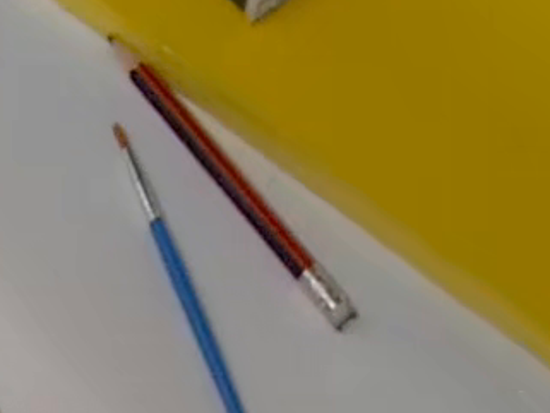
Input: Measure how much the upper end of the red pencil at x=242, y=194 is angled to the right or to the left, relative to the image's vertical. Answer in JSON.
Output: {"direction": "left", "degrees": 40}
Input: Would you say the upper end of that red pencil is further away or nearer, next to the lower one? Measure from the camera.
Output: further away
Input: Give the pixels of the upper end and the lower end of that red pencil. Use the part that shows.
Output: x=133, y=63 and x=350, y=323
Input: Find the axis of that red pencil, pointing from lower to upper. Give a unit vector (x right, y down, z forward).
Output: [-0.64, -0.70, 0.31]
